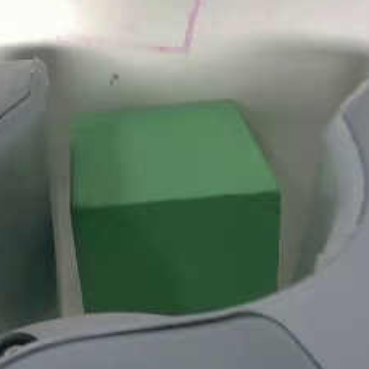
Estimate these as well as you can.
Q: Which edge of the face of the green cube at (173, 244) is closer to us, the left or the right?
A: left
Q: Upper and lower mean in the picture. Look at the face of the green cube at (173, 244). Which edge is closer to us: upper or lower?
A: upper
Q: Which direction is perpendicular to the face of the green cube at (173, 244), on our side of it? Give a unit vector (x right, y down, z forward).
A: x=0.16, y=0.46, z=-0.87
